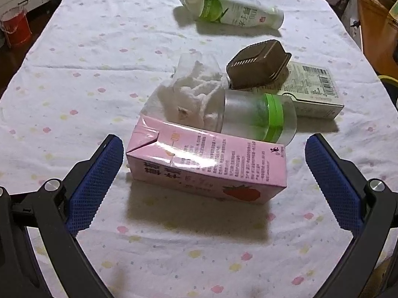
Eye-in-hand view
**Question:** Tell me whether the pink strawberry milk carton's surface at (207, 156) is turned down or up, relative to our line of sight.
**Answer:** Up

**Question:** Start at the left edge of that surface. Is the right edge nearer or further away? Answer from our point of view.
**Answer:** Further away

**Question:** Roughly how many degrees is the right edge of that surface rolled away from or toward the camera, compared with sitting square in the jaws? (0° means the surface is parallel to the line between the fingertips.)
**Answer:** 9 degrees away

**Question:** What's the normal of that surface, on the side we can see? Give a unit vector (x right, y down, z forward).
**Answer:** x=0.12, y=-0.45, z=-0.88

